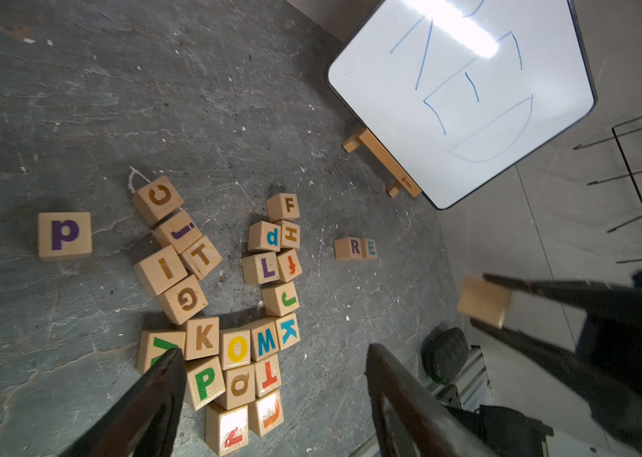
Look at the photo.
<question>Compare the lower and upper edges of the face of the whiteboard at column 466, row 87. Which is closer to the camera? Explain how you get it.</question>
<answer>Normal (right, down, forward): [0.14, 0.70, -0.70]
Result: upper</answer>
